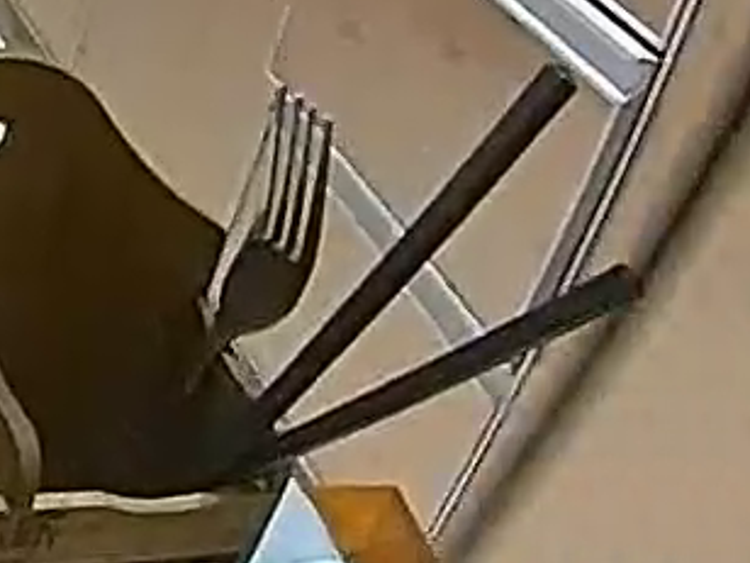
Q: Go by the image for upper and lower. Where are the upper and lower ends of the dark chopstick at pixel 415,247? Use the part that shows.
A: 566,71 and 258,419
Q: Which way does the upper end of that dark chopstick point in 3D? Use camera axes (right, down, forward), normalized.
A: x=0.66, y=-0.71, z=-0.25
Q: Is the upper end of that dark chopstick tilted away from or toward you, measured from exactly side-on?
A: Toward me.
